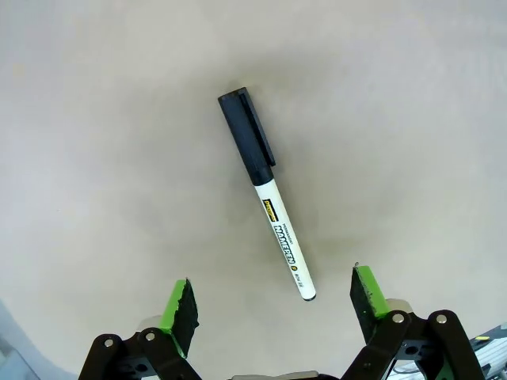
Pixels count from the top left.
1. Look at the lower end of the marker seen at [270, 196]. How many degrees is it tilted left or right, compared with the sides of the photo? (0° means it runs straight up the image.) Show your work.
Ends: lower [309, 300]; upper [230, 92]
Result: 21 degrees right
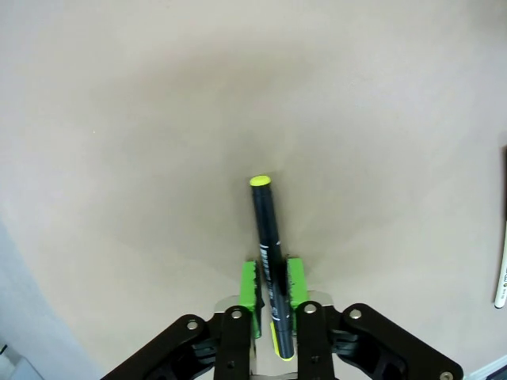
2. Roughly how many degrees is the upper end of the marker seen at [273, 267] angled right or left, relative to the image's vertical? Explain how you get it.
Ends: upper [260, 175]; lower [286, 360]
Result: 8 degrees left
